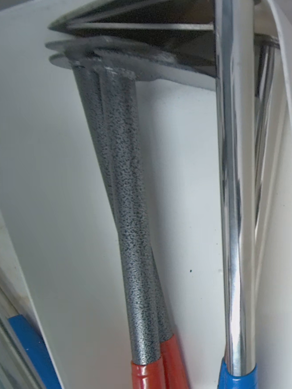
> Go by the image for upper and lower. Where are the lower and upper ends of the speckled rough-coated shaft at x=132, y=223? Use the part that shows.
x=148, y=363 and x=115, y=67
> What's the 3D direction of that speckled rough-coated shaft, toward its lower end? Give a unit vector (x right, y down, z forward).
(0.05, 1.00, 0.09)
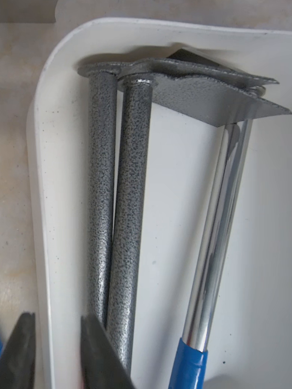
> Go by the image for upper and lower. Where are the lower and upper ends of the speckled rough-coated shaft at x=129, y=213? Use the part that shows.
x=118, y=368 and x=138, y=74
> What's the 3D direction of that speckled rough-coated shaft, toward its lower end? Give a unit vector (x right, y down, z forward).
(-0.08, 0.99, 0.10)
